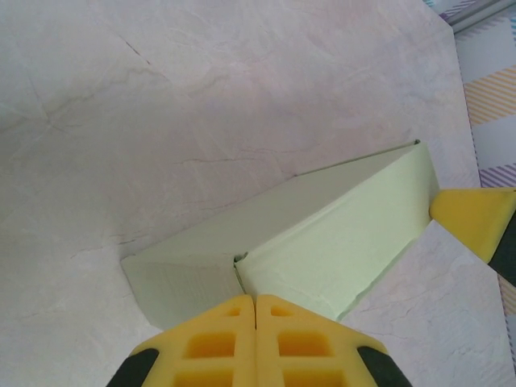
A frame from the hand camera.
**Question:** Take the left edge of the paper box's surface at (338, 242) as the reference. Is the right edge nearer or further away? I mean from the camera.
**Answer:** Further away.

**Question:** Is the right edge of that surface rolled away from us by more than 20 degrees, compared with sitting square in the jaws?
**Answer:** Yes.

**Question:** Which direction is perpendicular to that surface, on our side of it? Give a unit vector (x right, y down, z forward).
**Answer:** x=0.60, y=-0.14, z=-0.79

